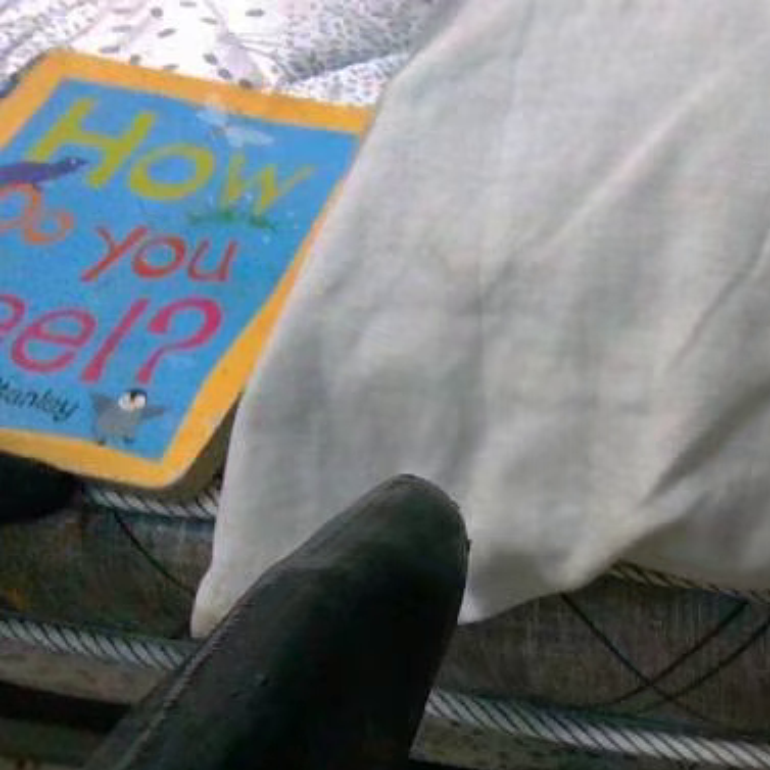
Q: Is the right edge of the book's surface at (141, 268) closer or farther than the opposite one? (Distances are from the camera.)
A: closer
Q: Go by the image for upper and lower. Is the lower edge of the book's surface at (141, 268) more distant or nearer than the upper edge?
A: nearer
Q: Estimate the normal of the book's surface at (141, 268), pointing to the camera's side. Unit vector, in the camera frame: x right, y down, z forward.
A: (-0.22, -0.62, -0.76)
